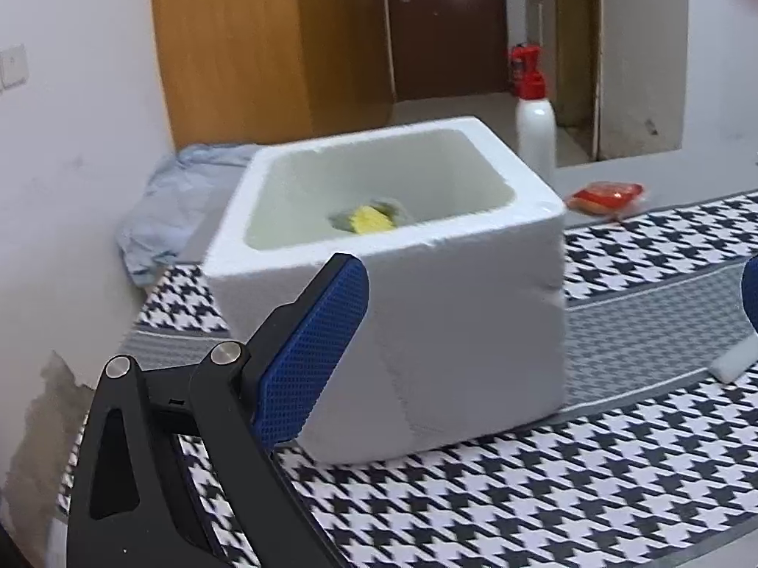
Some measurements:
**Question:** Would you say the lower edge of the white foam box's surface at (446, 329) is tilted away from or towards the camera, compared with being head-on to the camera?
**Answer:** away from the camera

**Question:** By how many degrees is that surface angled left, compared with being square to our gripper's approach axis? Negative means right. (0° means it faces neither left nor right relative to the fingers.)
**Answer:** -24

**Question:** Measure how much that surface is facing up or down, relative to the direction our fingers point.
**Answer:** 2° down

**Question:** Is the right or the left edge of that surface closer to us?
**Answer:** the left edge

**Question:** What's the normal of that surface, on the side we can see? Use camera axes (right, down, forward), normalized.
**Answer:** [0.09, 0.58, -0.81]

